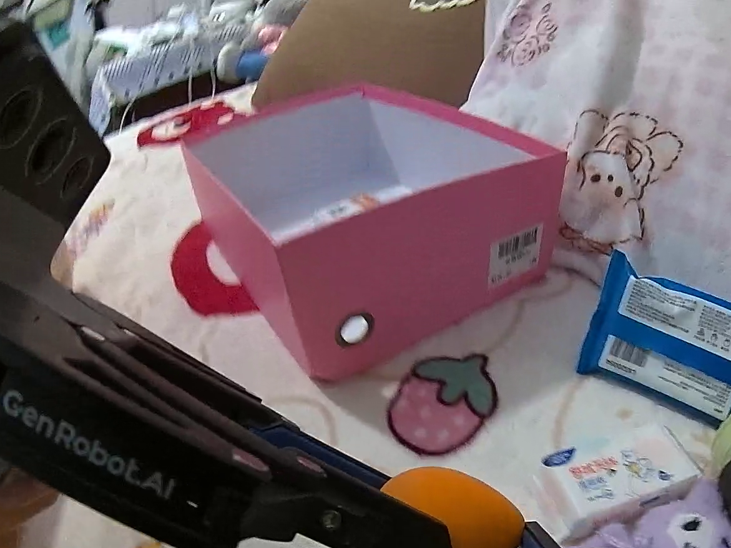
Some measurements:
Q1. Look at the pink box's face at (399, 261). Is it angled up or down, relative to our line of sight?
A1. Down.

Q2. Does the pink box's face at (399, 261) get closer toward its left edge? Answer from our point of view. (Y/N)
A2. Y

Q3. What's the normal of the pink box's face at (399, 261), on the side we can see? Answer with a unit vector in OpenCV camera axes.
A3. x=0.49, y=0.45, z=-0.75

